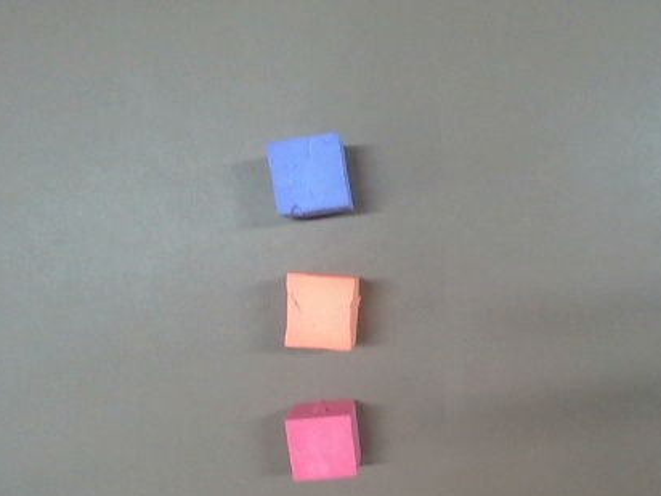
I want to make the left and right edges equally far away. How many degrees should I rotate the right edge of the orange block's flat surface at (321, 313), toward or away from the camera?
Turn it away from the camera by 7 deg.

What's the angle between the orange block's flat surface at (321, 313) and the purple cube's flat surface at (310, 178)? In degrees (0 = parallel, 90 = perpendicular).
4 deg.

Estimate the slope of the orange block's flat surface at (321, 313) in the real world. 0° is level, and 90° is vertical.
3 deg.

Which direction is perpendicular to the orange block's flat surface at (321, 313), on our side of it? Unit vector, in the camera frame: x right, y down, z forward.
[-0.11, -0.06, -0.99]

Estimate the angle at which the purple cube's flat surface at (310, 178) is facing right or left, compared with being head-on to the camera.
Left by 6 deg.

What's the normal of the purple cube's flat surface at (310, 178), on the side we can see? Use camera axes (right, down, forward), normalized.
[-0.08, 0.01, -1.00]

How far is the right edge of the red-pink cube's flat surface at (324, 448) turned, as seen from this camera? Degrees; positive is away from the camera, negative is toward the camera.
-8

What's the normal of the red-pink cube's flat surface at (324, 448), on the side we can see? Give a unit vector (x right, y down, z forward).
[-0.12, -0.01, -0.99]

